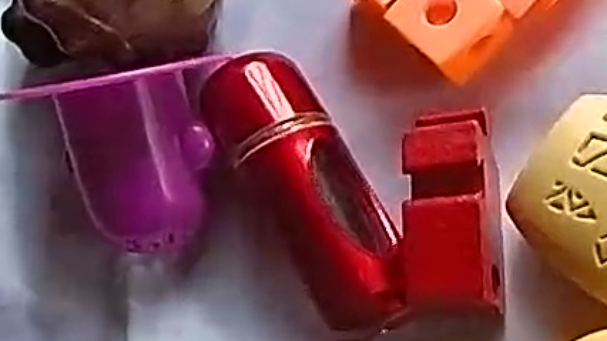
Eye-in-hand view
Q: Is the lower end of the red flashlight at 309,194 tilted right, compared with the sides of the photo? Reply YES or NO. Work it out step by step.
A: Ends: lower 386,328; upper 236,56
Result: YES
